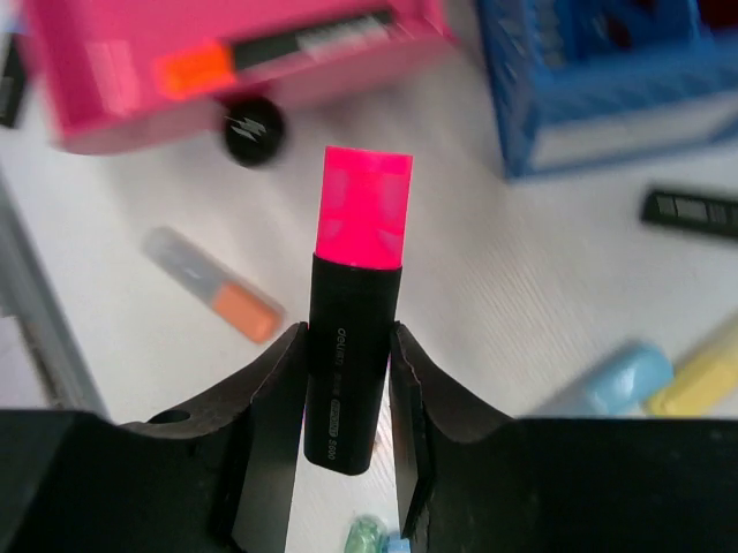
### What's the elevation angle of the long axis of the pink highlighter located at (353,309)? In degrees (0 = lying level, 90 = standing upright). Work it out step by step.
Ends: upper (369,151); lower (337,473)
Axis, lower to upper (right, down, forward): [0.10, -0.97, -0.22]
Up: [-0.22, -0.08, -0.97]
Result: 16°

